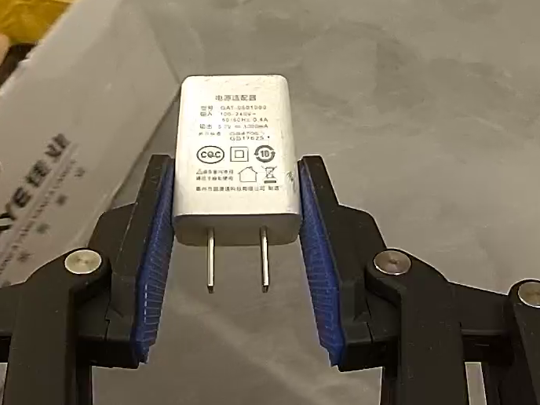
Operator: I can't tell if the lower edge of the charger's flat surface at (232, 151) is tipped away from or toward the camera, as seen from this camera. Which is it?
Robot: toward
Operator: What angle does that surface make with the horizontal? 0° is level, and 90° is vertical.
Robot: 12 degrees
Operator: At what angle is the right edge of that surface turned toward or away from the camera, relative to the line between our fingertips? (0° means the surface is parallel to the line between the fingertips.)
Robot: 3 degrees toward
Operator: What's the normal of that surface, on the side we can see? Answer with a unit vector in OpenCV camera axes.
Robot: x=0.01, y=-0.43, z=-0.90
